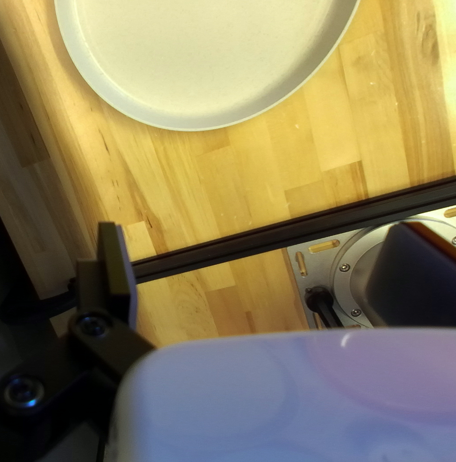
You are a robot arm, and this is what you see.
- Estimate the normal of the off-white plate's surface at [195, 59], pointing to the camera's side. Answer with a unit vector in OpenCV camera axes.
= (0.12, 0.39, -0.91)
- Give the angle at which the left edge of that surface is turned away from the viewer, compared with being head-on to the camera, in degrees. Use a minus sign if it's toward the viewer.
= -4
